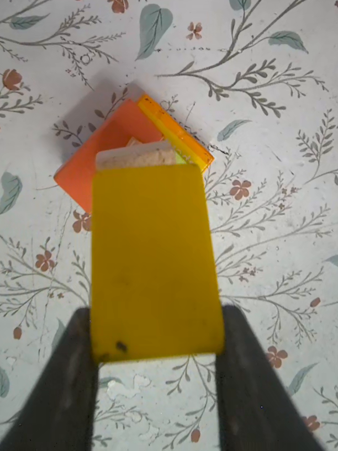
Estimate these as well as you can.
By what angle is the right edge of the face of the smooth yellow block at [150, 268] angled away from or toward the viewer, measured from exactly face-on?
Toward the viewer by 3°.

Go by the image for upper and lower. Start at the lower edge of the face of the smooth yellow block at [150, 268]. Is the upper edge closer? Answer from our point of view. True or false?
False.

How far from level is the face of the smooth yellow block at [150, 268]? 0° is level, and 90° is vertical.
39°.

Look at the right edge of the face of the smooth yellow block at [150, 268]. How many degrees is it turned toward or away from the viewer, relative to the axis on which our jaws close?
Toward the viewer by 3°.

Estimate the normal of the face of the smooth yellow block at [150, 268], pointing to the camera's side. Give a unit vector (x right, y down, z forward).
(-0.02, -0.26, -0.97)

